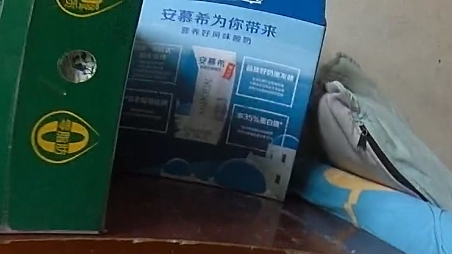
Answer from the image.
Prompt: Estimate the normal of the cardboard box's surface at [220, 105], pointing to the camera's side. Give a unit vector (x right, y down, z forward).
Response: [0.00, 0.01, -1.00]

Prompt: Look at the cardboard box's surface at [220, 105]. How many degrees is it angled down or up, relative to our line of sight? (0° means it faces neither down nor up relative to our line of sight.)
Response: up by 2 degrees

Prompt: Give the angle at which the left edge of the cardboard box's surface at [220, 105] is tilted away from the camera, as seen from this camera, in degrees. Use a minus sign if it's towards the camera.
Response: 1

